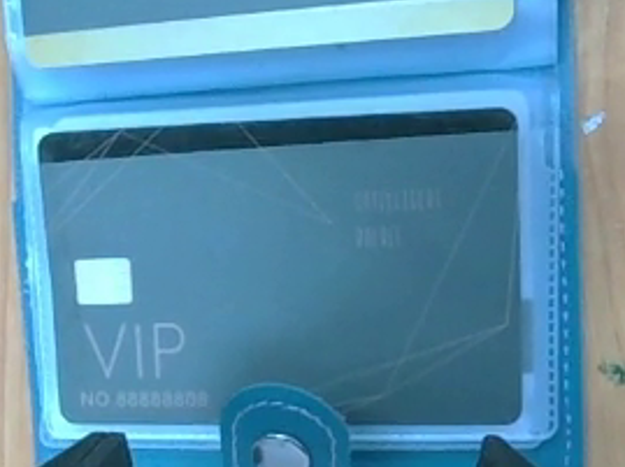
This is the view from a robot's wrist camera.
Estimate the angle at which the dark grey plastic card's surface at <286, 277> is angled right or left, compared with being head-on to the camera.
13° left
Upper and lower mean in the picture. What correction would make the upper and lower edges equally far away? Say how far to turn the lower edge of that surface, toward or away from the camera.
turn it 6° toward the camera
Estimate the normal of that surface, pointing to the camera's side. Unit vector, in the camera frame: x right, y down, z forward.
x=-0.20, y=0.06, z=-0.98
